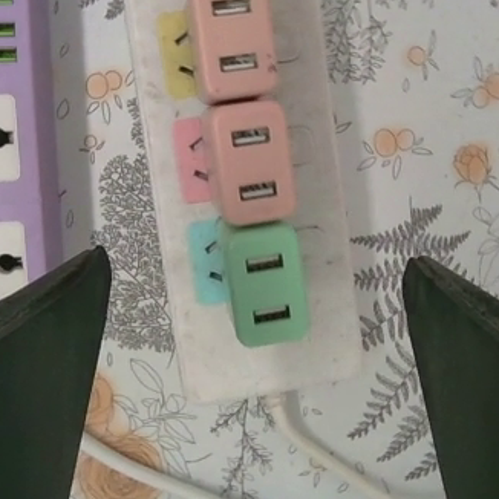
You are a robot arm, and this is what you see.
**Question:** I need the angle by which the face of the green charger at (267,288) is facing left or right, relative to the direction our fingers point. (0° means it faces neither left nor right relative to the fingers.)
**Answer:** 11° right

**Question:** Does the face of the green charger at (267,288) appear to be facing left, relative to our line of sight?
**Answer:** no

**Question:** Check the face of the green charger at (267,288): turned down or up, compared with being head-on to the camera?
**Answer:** down

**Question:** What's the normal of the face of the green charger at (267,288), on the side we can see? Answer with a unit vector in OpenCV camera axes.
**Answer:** (0.12, 0.21, -0.97)

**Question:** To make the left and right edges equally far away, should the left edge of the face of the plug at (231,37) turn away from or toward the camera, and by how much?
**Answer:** turn it 3° away from the camera

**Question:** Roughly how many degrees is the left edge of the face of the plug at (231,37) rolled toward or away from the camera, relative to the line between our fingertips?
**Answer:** 6° toward the camera

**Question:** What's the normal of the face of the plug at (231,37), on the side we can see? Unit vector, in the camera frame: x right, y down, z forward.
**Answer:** (0.07, 0.17, -0.98)

